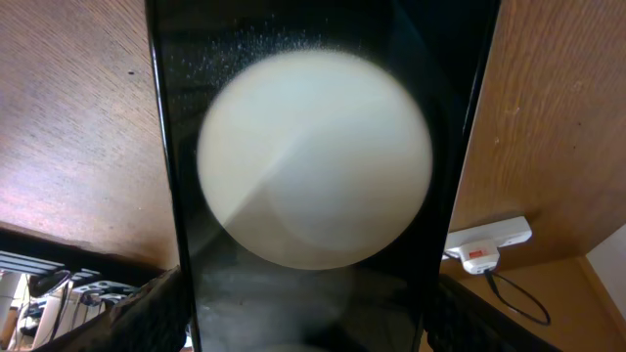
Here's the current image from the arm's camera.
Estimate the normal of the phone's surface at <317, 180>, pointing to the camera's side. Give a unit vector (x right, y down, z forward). (0.00, 0.33, -0.94)
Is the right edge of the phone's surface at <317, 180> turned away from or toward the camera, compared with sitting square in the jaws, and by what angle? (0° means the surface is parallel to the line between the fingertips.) 0°.
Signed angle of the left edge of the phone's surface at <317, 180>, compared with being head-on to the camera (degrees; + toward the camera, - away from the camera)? 1
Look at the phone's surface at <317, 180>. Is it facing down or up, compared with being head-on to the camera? Down.
